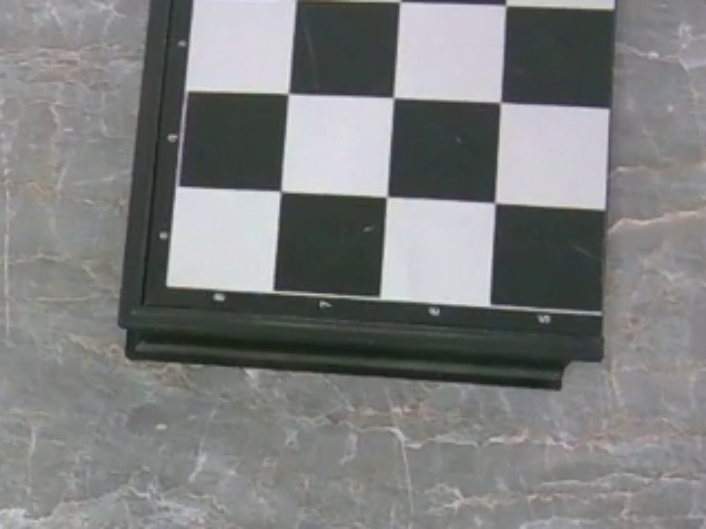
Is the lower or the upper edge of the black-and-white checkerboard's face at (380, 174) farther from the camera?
The upper edge.
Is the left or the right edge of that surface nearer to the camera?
The left edge.
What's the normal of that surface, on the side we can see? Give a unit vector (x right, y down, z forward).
x=0.14, y=-0.38, z=-0.91
